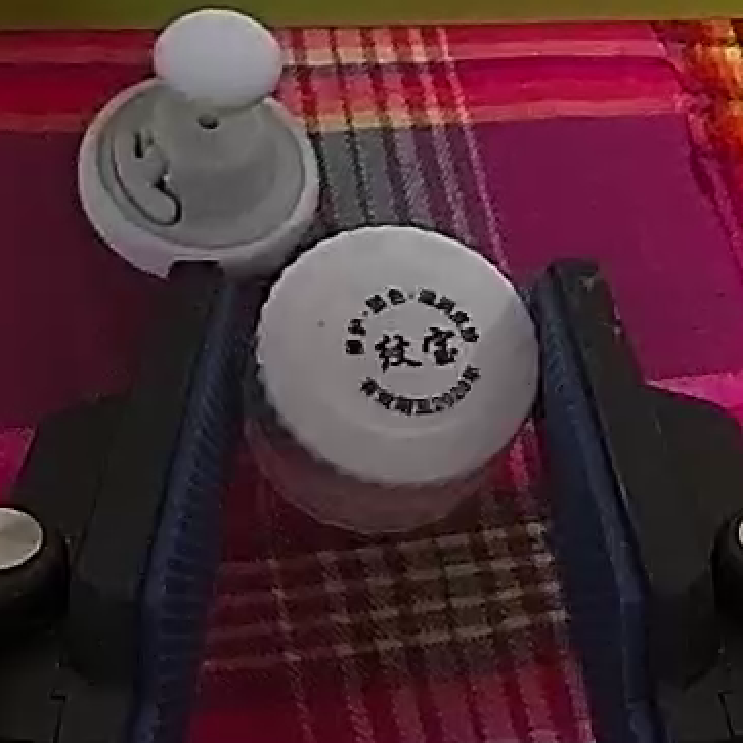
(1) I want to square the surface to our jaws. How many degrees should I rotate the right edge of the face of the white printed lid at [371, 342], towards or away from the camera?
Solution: turn it towards the camera by 3°
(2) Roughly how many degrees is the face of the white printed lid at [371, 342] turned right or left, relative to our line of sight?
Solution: right by 4°
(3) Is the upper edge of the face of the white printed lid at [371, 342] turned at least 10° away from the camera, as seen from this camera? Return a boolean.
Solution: true
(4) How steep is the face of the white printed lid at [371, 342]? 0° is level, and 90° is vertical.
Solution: 7°
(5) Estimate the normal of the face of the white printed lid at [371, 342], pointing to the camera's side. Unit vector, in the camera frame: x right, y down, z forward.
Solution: x=0.06, y=-0.38, z=-0.92
